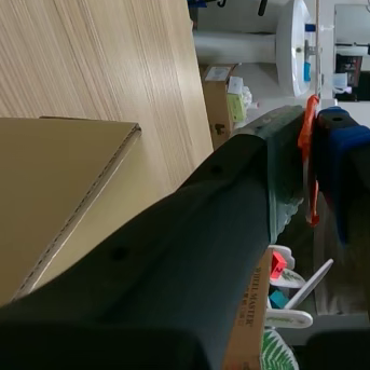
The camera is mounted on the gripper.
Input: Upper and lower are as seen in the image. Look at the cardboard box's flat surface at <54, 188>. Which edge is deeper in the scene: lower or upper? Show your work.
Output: Normal (right, down, forward): (-0.18, -0.71, -0.69)
Result: The upper edge
